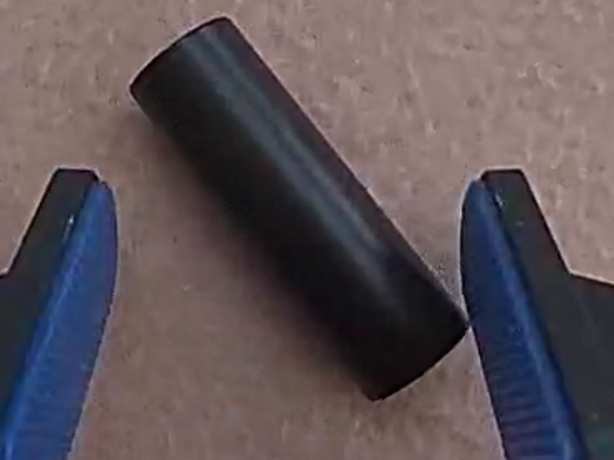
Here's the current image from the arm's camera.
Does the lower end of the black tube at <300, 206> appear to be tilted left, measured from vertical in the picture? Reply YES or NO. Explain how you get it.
Ends: lower <429, 368>; upper <174, 42>
Result: NO
